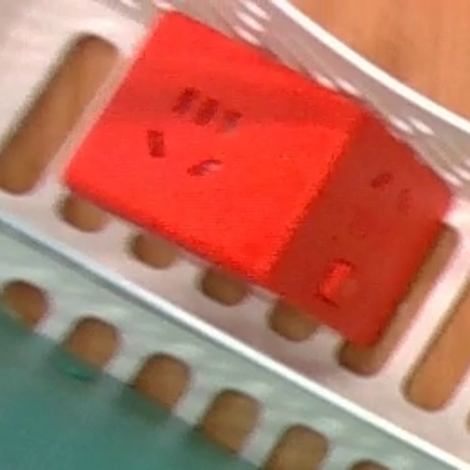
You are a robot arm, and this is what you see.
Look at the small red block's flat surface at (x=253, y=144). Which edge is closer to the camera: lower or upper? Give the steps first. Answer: Normal (right, down, forward): [-0.49, -0.33, -0.81]
Result: the lower edge
